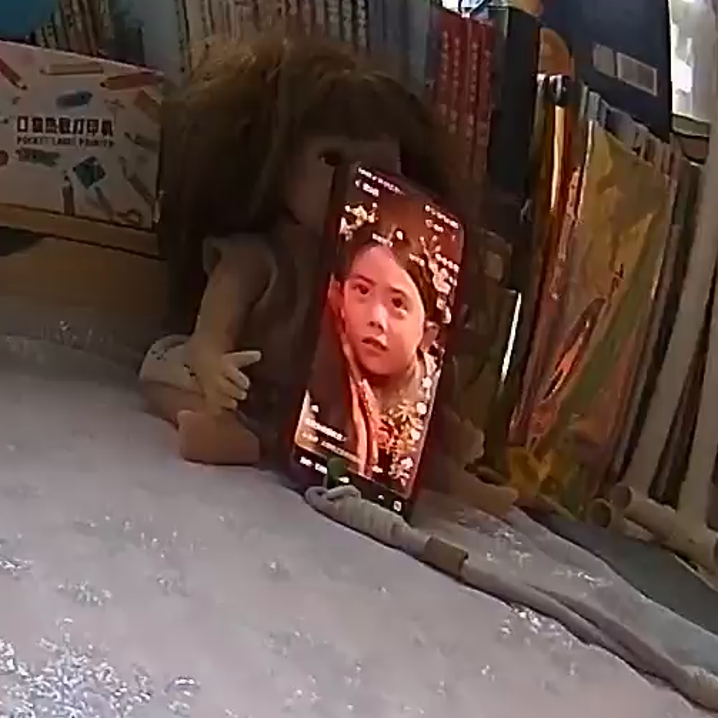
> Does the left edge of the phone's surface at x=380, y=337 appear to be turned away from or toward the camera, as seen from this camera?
toward
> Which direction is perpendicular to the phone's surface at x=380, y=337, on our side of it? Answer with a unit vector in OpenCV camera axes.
x=0.49, y=-0.06, z=-0.87
